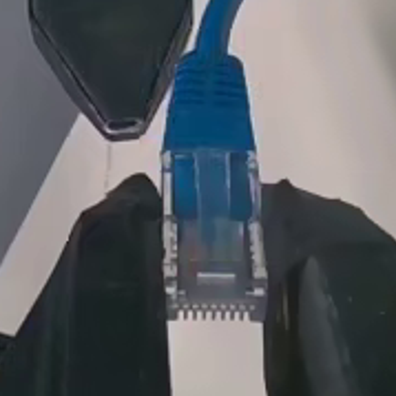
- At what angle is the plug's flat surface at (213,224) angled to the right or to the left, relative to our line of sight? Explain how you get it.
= Normal (right, down, forward): x=0.03, y=-0.54, z=-0.84
Result: right by 3°
